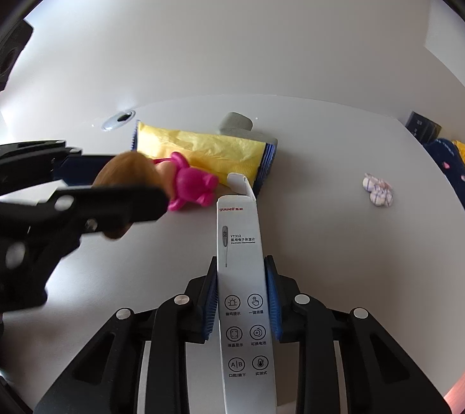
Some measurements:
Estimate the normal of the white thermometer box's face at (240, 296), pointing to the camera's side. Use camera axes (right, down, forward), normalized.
[-0.03, -0.54, -0.84]

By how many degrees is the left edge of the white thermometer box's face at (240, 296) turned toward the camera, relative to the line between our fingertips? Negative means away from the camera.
1

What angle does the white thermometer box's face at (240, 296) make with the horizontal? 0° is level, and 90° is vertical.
3°

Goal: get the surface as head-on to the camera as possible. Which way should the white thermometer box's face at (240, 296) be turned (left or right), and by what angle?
0°

